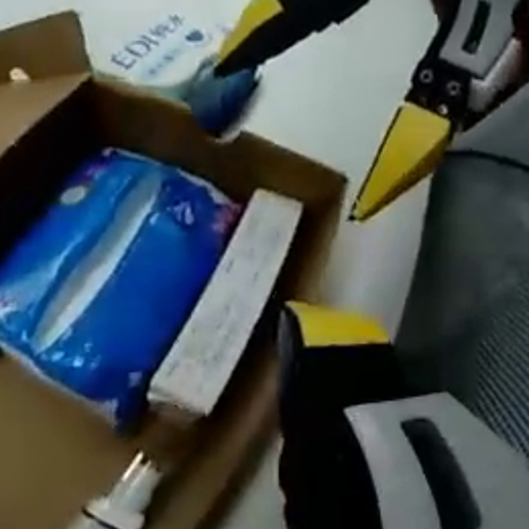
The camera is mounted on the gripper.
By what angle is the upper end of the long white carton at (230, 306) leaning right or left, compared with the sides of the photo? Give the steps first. Ends: upper (281, 195); lower (170, 412)
Result: Right by 27°.
